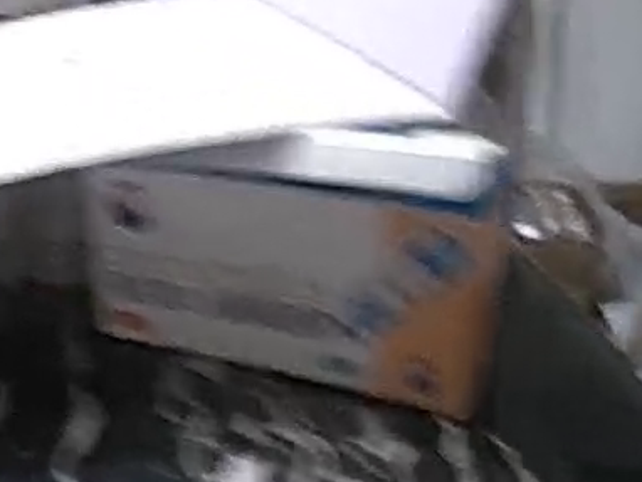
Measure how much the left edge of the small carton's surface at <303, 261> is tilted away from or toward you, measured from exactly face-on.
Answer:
21 degrees away from me.
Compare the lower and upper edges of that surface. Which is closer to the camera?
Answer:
The upper edge.
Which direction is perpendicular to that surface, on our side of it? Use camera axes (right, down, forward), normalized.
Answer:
x=-0.32, y=0.34, z=-0.89
